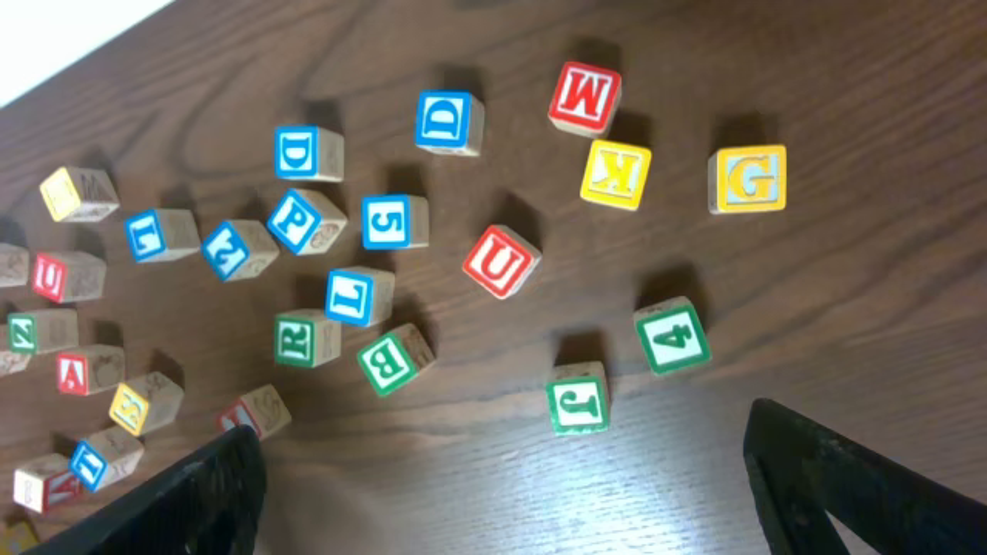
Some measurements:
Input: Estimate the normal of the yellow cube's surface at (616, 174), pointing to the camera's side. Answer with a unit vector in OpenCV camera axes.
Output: (-0.26, 0.09, -0.96)
